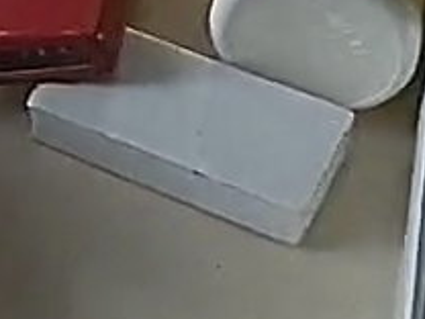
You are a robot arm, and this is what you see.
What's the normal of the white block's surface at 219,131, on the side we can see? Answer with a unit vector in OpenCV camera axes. x=0.01, y=-0.54, z=-0.84
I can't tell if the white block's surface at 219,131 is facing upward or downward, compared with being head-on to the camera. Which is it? Up.
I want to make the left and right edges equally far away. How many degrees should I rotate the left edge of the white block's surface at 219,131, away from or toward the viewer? Turn it away from the viewer by 1 degree.
